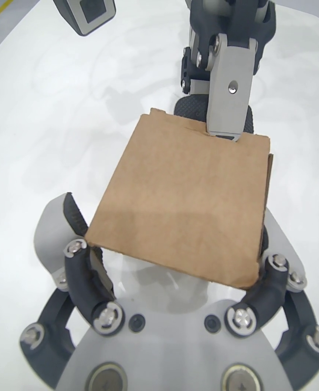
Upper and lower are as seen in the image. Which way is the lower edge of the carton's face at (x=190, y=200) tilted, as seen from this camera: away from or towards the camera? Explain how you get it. Normal (right, down, forward): (-0.03, -0.36, -0.93)
Result: Towards
